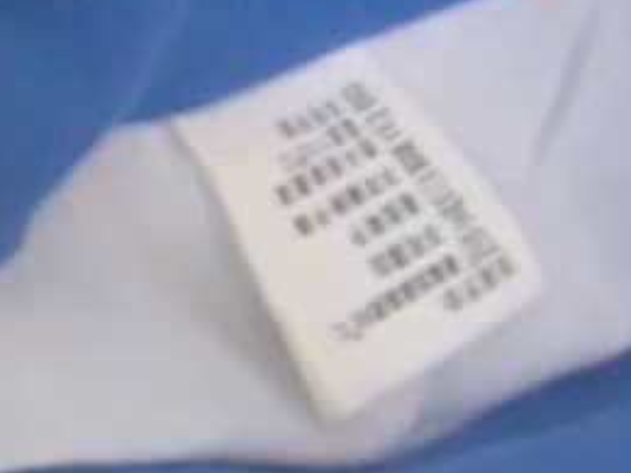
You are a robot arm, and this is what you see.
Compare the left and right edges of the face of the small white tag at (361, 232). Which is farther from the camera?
the right edge
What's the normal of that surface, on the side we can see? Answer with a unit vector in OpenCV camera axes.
x=0.64, y=-0.28, z=-0.71
